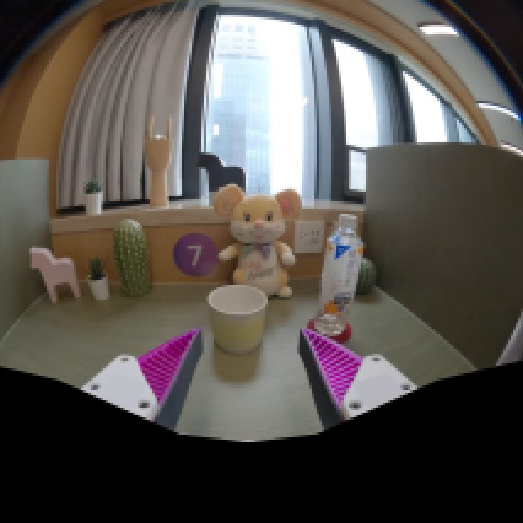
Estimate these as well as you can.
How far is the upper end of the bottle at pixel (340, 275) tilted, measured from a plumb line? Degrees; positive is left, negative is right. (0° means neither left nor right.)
0
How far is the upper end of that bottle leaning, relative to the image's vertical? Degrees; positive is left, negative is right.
-10
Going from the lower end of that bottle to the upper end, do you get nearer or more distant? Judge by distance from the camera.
nearer
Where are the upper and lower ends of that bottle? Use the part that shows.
(348, 214) and (327, 336)
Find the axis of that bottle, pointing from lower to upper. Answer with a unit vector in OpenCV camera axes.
[0.06, -0.96, -0.28]
